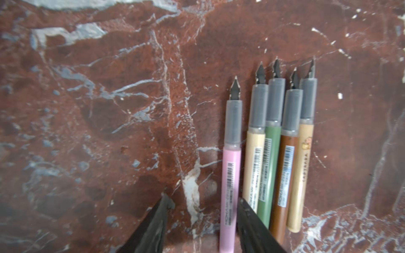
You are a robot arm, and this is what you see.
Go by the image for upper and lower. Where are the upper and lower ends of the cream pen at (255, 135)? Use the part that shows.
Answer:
(262, 63) and (248, 210)
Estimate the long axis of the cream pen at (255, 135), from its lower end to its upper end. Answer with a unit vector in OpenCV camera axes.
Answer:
(0.08, -1.00, -0.06)
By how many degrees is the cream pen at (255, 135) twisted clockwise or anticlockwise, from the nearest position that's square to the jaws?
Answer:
5° clockwise
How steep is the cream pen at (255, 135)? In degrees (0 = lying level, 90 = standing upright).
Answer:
1°
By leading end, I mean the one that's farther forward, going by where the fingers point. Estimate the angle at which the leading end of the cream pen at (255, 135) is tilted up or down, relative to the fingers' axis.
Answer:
67° up
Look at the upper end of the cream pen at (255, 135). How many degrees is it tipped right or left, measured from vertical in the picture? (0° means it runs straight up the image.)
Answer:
5° right
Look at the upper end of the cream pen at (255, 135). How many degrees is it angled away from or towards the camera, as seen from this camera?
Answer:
6° towards
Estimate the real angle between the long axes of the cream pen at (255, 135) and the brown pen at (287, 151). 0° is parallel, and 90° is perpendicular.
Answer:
1°
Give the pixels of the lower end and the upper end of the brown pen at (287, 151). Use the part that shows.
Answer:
(275, 241) and (298, 67)
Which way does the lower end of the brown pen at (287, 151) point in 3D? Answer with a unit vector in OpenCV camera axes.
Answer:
(-0.10, 0.99, 0.07)
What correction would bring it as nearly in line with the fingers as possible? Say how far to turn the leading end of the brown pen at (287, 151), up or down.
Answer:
turn it 68° down
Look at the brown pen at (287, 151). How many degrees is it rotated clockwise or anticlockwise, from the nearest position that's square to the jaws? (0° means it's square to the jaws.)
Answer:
6° clockwise
